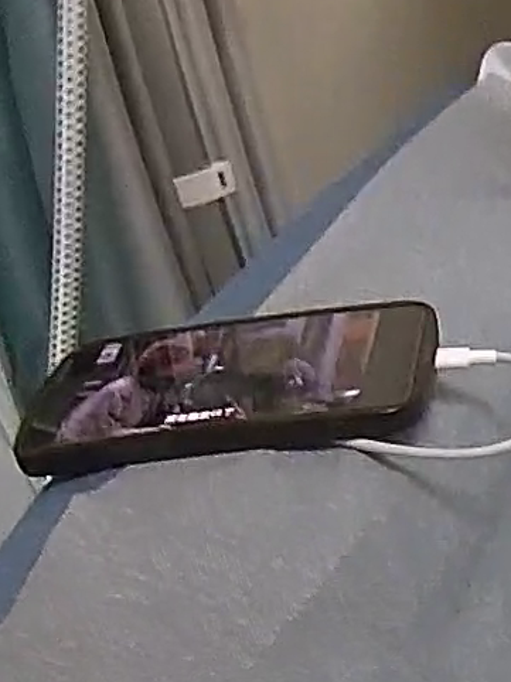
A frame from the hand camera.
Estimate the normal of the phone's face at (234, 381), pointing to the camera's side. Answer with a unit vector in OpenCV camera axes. (-0.21, -0.84, -0.49)
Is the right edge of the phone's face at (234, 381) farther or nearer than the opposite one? nearer
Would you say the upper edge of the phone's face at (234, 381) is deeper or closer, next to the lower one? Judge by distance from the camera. deeper
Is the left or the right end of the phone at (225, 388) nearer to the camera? right
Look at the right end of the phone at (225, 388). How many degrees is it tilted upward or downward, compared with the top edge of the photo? 10 deg up
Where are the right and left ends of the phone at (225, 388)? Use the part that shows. (442, 356) and (13, 431)
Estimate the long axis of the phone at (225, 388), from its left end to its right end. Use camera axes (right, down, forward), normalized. (0.97, -0.13, -0.21)
